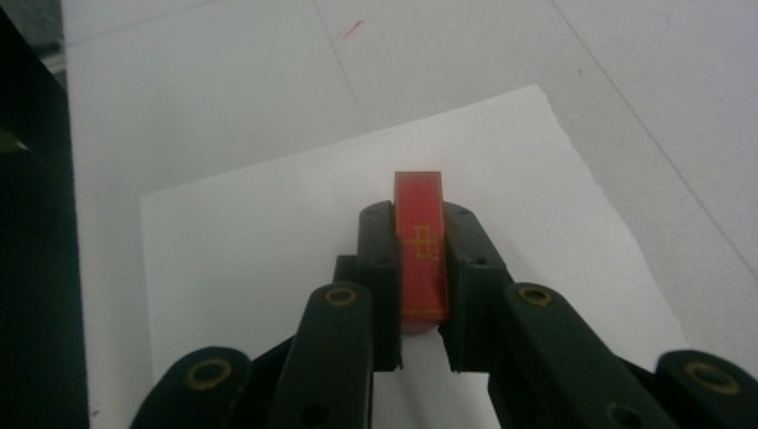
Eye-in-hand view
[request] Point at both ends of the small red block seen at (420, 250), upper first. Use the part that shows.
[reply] (415, 171) and (425, 333)
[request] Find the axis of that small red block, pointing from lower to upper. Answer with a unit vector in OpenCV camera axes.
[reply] [-0.01, -0.91, 0.42]
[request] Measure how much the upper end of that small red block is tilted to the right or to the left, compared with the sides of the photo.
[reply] 4° to the left
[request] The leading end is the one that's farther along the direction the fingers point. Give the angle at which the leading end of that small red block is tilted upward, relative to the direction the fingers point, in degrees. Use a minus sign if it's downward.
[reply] 47
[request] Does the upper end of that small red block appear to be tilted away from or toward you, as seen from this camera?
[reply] away from me
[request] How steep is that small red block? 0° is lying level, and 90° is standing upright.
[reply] 4°
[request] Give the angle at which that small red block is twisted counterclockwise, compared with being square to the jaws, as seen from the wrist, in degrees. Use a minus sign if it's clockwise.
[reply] 1
